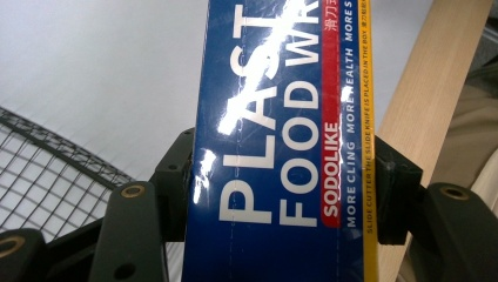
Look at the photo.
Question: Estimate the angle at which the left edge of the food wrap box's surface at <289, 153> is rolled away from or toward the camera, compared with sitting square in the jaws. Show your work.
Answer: Normal (right, down, forward): [-0.05, -0.21, -0.98]
Line between the fingertips: [1.00, 0.01, 0.00]
Result: 3° away

